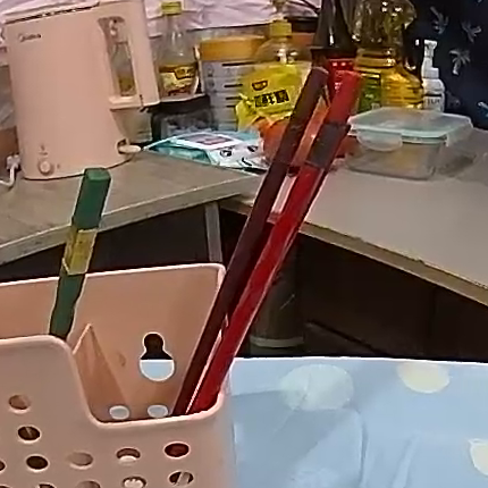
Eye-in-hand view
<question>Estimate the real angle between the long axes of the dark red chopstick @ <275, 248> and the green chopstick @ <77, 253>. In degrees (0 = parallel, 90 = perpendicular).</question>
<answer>24 degrees.</answer>
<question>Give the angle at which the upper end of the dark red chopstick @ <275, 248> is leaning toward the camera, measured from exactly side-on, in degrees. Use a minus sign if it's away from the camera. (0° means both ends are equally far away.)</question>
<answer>9</answer>
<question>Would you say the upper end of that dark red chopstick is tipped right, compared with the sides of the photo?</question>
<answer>Yes.</answer>
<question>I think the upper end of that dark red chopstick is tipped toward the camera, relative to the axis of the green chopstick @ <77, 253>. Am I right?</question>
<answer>No.</answer>
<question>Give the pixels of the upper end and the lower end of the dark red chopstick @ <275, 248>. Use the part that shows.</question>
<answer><360, 79> and <192, 420></answer>
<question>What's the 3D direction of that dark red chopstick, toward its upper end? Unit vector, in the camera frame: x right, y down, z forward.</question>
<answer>x=0.41, y=-0.90, z=-0.17</answer>
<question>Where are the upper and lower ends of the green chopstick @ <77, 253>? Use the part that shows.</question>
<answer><99, 168> and <57, 338></answer>
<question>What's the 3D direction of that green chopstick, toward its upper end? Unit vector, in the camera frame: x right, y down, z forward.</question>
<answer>x=0.35, y=-0.75, z=-0.56</answer>
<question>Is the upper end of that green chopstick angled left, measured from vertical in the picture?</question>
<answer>No.</answer>
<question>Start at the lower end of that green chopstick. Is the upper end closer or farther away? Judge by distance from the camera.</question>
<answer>Closer.</answer>
